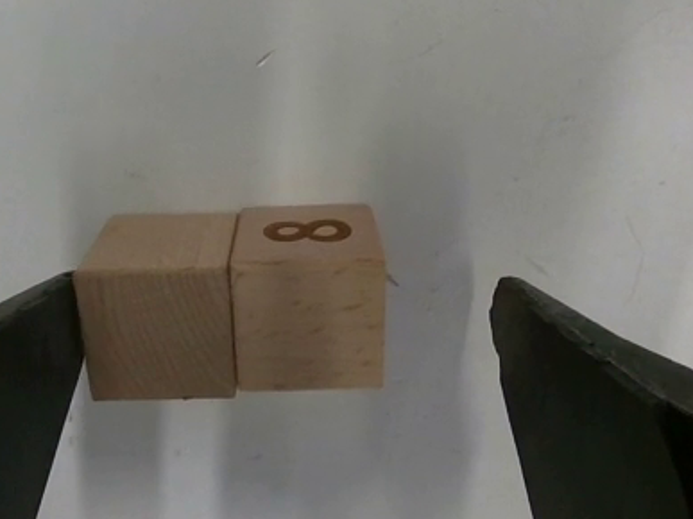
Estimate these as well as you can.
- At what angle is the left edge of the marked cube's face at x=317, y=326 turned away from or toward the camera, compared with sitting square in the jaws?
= 3 degrees toward
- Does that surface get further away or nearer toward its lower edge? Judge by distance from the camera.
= further away
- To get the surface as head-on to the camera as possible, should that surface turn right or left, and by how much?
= turn it 3 degrees left
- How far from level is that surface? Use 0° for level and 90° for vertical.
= 2 degrees
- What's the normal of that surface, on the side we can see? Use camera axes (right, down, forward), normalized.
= x=0.08, y=0.40, z=-0.91
